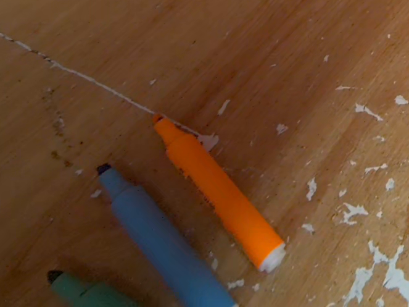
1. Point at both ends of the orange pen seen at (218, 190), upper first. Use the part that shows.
(157, 115) and (279, 264)
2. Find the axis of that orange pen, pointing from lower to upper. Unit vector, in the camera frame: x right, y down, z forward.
(-0.58, -0.70, 0.41)
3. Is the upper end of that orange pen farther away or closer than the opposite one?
farther away
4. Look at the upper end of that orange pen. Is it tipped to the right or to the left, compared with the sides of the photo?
left
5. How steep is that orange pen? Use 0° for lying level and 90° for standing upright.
1 degree
